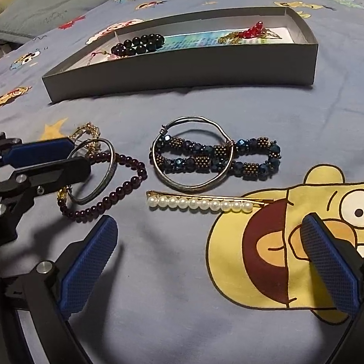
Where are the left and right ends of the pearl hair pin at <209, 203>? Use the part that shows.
<146, 199> and <273, 205>
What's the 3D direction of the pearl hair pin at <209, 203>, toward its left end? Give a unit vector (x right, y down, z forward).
(-0.97, -0.05, 0.24)
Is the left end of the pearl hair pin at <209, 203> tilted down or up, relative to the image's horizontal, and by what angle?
3 degrees up.
